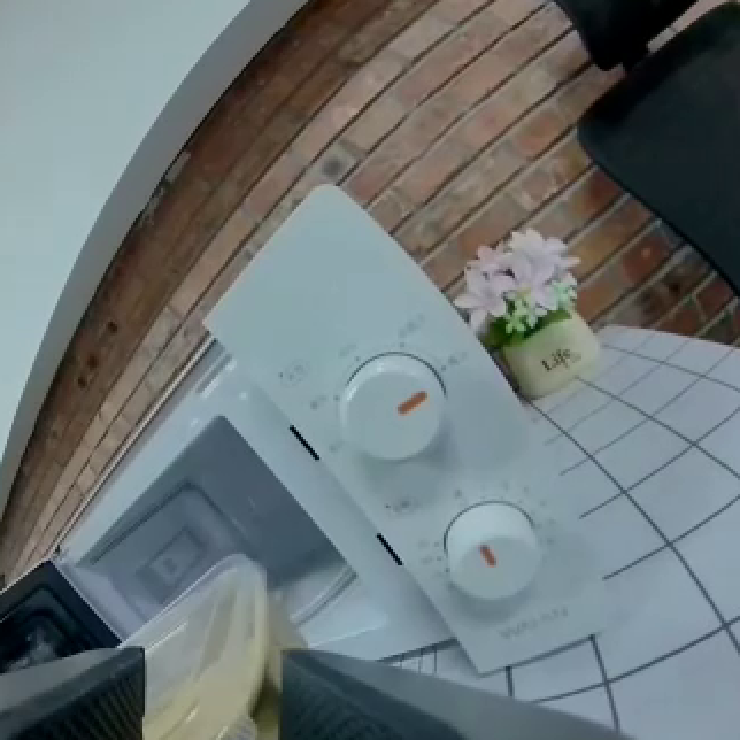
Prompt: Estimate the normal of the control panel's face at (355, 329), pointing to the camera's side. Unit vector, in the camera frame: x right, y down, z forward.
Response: (-0.07, 0.14, -0.99)

